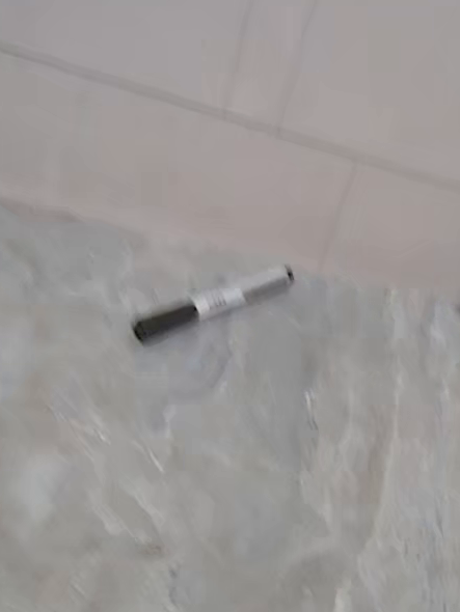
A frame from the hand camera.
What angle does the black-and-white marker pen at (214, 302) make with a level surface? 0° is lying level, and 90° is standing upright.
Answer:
0 degrees
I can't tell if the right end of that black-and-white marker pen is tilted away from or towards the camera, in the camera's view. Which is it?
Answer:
Away
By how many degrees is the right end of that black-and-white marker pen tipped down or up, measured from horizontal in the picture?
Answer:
Up by 19 degrees
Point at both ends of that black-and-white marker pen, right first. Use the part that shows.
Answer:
(293, 275) and (133, 331)
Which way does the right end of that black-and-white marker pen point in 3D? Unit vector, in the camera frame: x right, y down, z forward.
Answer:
[0.64, -0.22, 0.73]
